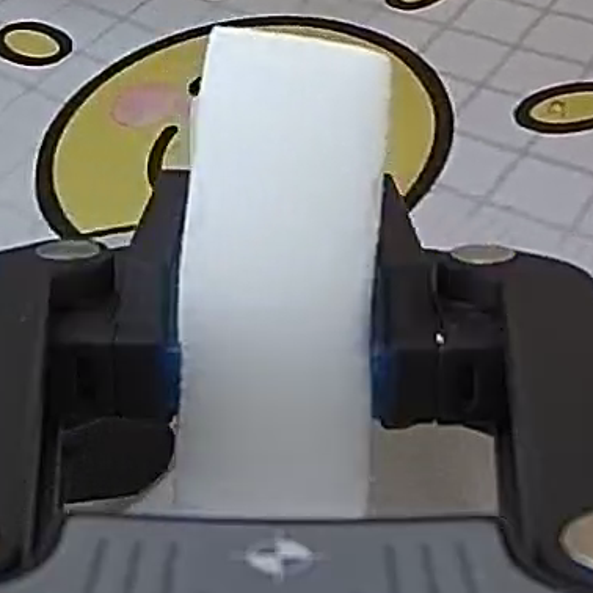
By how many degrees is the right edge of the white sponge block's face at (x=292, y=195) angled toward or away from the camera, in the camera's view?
away from the camera by 4°

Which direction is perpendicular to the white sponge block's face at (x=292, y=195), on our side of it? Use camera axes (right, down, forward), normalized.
x=0.07, y=0.00, z=-1.00

